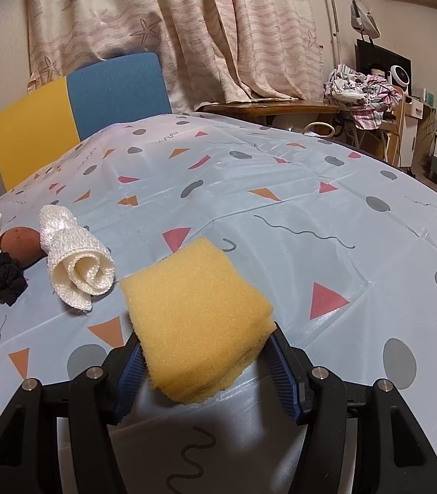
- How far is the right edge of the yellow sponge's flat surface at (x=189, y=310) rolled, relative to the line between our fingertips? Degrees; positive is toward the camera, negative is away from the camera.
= 10
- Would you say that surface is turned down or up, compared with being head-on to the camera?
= up
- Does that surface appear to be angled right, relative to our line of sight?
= no
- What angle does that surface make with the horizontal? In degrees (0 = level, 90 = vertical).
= 3°
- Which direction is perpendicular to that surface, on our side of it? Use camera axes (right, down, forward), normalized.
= (-0.13, -0.76, -0.64)
